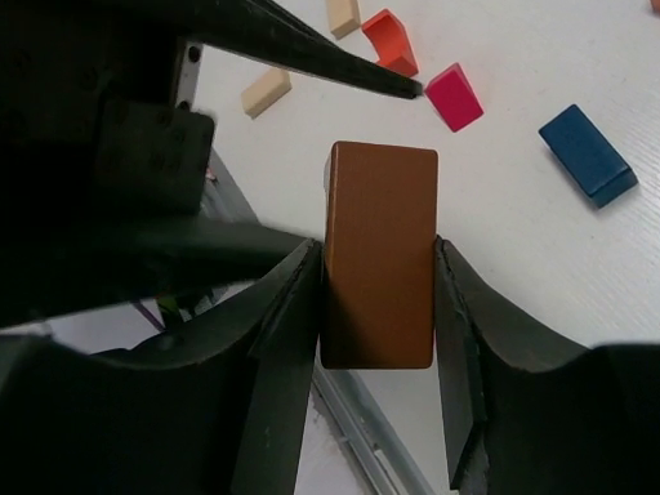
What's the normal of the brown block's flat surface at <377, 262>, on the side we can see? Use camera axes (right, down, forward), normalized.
[0.07, -0.04, -1.00]
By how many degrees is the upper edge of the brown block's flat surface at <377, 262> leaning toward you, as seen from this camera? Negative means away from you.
0
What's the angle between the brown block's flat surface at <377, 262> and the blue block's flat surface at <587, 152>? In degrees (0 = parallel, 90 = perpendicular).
45 degrees.
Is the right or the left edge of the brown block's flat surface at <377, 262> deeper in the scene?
Right.
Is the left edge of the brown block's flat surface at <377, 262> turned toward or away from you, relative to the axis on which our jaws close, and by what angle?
Toward by 12 degrees.
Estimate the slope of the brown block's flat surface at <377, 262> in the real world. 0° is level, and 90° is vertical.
46 degrees.
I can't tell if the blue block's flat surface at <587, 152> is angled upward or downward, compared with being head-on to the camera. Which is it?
Up.
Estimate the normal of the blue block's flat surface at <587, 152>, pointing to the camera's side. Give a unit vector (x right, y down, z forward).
[-0.64, -0.19, -0.75]
